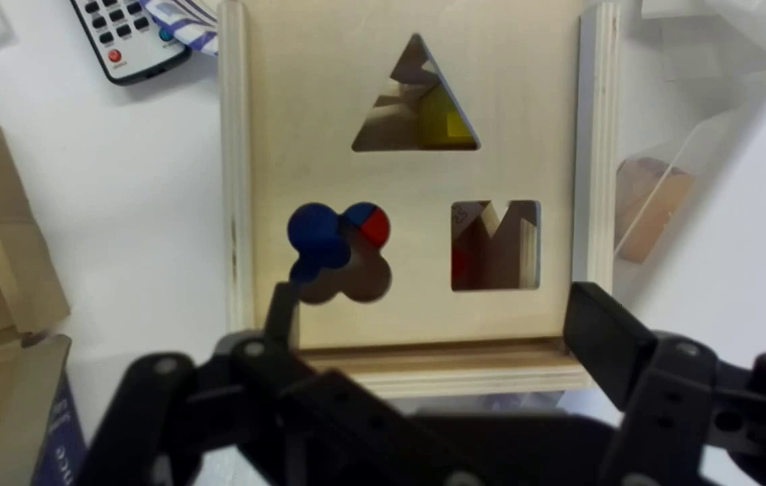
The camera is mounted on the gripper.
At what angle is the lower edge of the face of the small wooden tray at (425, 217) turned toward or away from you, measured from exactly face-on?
0 degrees
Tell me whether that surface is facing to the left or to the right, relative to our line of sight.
right
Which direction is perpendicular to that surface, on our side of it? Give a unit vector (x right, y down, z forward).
x=0.17, y=0.04, z=-0.98
